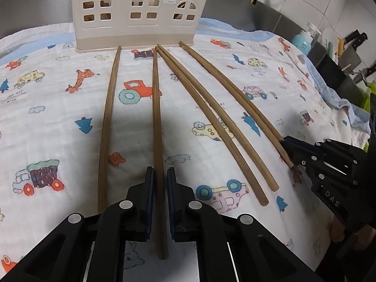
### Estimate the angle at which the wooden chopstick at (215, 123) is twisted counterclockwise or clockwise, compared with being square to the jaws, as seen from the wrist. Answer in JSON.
{"direction": "CCW", "degrees": 34}

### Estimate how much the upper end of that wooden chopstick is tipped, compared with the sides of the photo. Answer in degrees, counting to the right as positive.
-35

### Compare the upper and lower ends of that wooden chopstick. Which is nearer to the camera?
lower

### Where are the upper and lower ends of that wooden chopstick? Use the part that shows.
(155, 47) and (265, 205)

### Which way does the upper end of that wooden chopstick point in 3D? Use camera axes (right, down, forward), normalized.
x=-0.49, y=-0.82, z=0.30

